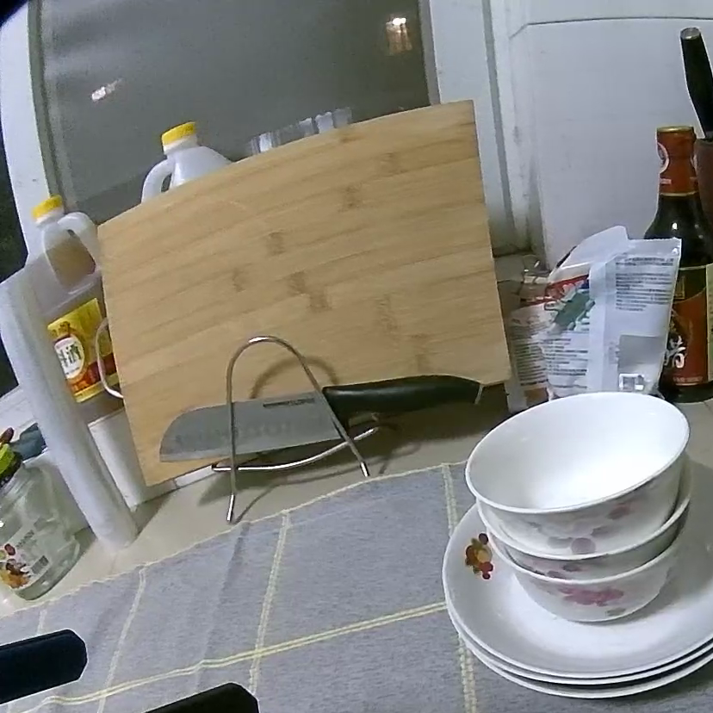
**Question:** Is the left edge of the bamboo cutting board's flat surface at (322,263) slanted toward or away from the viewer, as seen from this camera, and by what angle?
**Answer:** 13° away

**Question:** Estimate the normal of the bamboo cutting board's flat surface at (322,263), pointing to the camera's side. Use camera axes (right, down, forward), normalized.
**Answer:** [-0.17, 0.05, -0.98]

